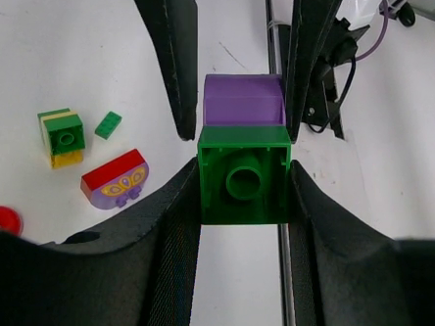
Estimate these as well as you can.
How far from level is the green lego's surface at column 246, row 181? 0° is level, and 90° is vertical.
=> 47 degrees.
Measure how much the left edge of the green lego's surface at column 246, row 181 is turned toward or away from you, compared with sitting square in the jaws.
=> Toward by 3 degrees.
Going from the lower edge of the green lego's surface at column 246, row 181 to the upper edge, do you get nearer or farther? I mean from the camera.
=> Nearer.
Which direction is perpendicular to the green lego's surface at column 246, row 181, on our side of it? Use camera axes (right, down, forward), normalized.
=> [-0.06, 0.27, -0.96]
